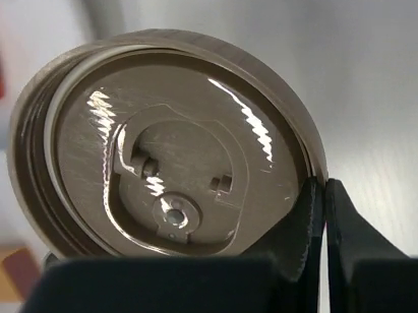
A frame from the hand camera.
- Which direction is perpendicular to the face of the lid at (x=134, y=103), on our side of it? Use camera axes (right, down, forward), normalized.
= (-0.35, 0.44, -0.83)
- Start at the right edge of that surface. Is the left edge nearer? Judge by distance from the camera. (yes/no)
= No
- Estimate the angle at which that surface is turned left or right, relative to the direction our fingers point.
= Left by 6 deg
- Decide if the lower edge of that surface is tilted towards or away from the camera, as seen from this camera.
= Away
